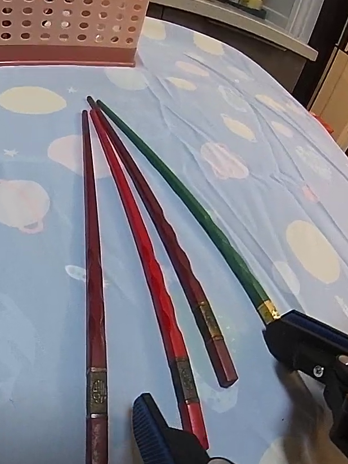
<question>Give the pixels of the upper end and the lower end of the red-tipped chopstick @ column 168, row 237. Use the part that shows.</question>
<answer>column 88, row 97 and column 230, row 386</answer>
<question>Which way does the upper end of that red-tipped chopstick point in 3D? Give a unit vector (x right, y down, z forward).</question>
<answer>(-0.37, -0.74, 0.56)</answer>
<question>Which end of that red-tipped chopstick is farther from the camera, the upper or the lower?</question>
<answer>Upper</answer>
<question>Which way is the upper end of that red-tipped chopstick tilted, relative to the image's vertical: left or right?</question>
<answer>Left</answer>
